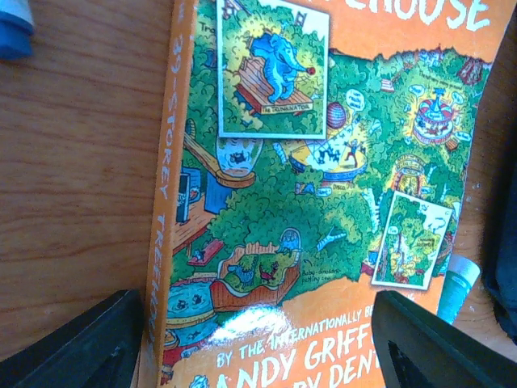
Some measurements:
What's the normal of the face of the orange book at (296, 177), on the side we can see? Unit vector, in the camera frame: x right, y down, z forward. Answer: [0.47, 0.13, -0.87]
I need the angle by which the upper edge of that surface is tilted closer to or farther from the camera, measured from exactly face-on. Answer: Closer to the camera by 6 degrees.
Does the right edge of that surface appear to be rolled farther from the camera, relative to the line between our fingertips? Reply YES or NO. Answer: YES
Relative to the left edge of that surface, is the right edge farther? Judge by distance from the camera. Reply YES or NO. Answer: YES
